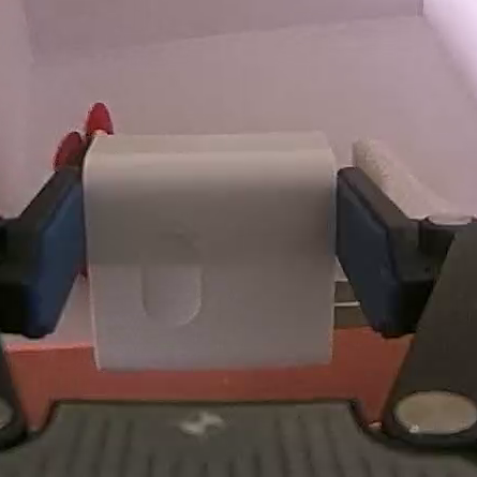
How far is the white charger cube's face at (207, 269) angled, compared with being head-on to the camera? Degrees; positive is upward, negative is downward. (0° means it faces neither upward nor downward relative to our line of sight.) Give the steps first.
Normal (right, down, forward): [0.06, 0.40, -0.91]
Result: -26

